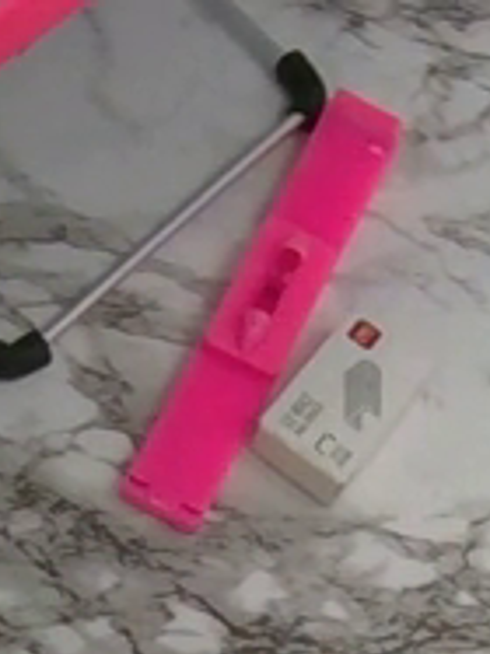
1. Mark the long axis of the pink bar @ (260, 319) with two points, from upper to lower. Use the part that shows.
(373, 105) and (156, 517)
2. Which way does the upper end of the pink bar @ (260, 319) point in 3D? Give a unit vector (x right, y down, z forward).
(0.41, -0.73, 0.54)
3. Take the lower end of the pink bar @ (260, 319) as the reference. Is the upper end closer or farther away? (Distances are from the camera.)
farther away
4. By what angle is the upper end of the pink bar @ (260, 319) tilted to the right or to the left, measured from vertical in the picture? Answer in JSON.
{"direction": "right", "degrees": 28}
